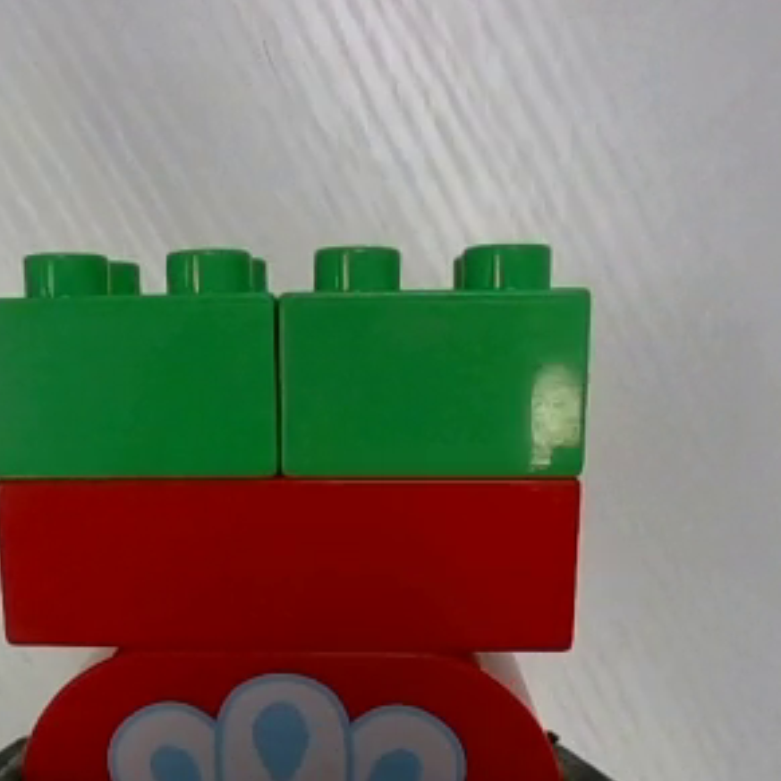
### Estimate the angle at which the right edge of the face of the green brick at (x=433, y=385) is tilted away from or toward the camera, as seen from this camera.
3 degrees away from the camera

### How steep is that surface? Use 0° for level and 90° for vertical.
4 degrees

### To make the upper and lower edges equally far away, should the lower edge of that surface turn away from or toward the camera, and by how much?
Turn it 1 degree toward the camera

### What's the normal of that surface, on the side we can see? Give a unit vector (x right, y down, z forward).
(0.02, 0.02, -1.00)

